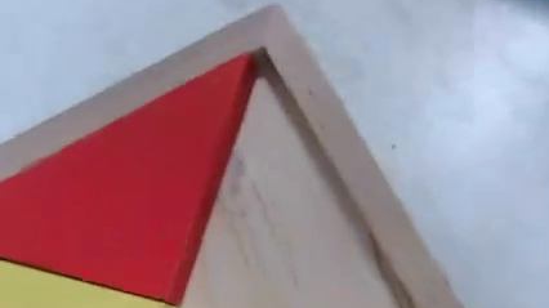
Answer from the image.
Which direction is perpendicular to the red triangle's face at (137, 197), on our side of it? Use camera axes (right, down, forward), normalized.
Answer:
[-0.22, -0.37, -0.90]
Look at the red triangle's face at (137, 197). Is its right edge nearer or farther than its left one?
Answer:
Nearer.
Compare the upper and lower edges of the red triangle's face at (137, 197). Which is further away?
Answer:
Upper.
